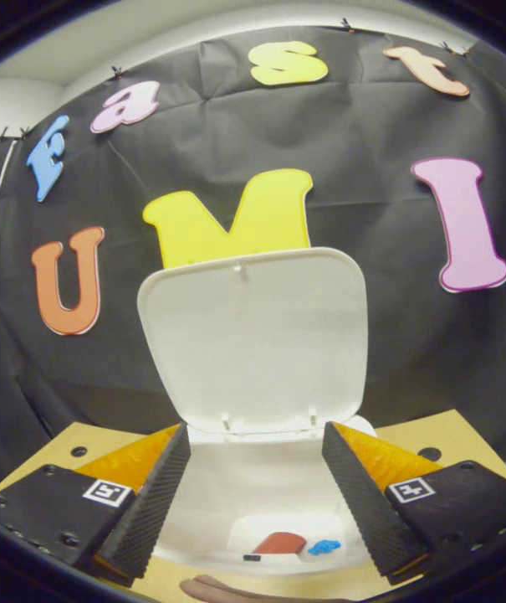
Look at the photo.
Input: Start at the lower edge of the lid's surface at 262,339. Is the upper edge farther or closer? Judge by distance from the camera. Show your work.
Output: Normal (right, down, forward): x=-0.09, y=0.29, z=-0.95
Result: closer
